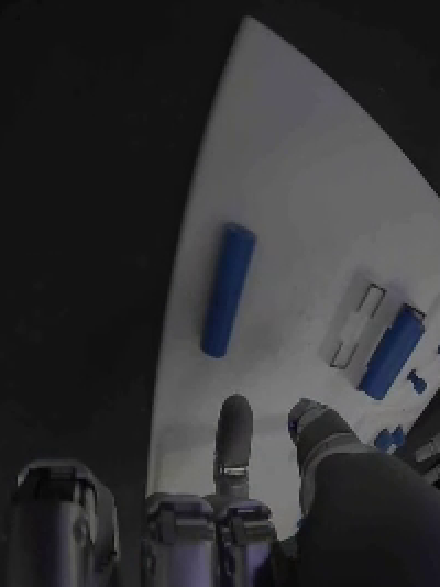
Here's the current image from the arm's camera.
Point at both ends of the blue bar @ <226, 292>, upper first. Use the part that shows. <243, 227> and <212, 356>
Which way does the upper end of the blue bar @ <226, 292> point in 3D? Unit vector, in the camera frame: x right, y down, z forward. [0.25, -0.90, -0.35]
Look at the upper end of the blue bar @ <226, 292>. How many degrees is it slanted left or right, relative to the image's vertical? right by 14°
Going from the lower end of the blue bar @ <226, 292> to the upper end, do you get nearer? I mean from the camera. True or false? true
